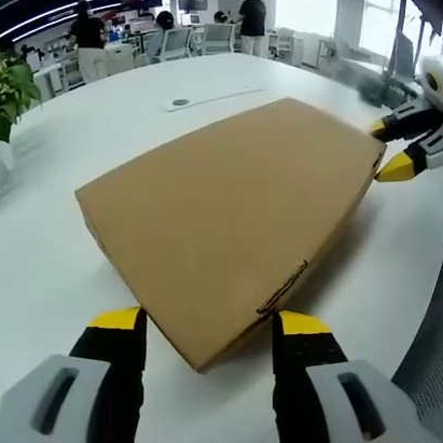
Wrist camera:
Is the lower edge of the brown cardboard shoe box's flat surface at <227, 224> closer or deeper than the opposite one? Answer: closer
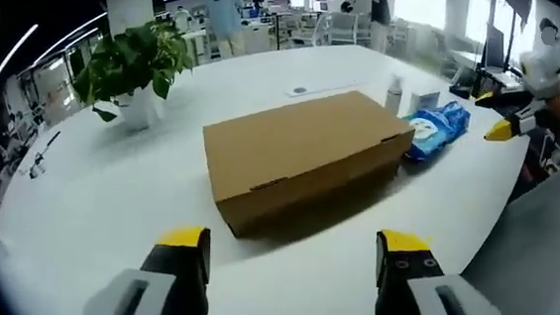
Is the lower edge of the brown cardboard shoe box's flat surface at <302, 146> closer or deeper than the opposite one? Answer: closer
